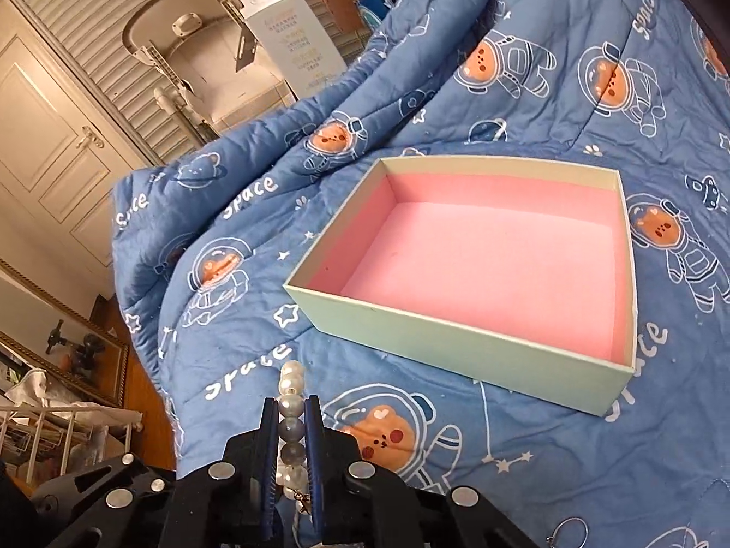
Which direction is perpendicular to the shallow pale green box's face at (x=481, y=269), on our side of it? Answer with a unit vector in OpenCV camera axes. x=-0.35, y=-0.65, z=-0.68
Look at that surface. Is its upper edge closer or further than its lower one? further
